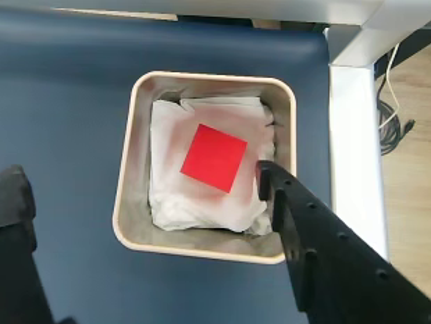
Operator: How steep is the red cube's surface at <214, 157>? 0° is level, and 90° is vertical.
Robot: 3°
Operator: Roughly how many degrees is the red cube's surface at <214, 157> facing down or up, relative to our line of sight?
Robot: 5° up
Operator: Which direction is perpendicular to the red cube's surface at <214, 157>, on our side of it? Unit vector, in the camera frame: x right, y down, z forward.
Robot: [0.02, -0.07, -1.00]
